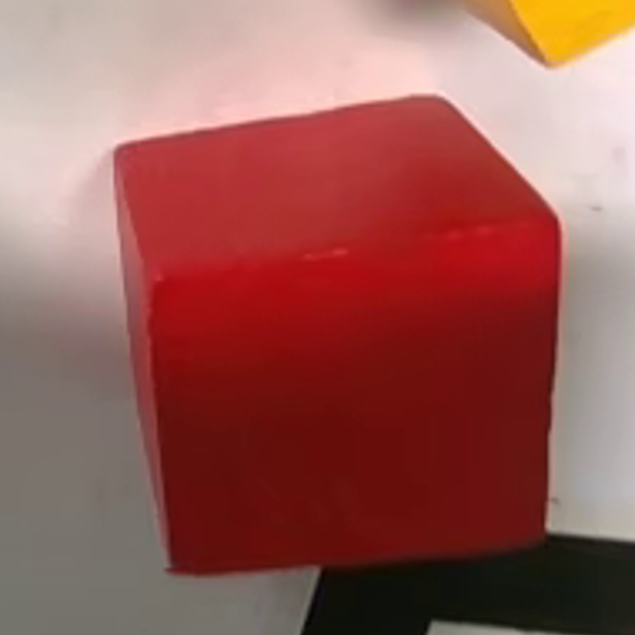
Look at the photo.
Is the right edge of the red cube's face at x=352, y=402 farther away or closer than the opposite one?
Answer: farther away
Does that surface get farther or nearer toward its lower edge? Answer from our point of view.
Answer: farther
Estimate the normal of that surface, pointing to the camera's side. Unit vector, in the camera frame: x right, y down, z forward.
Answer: (0.21, 0.43, -0.88)
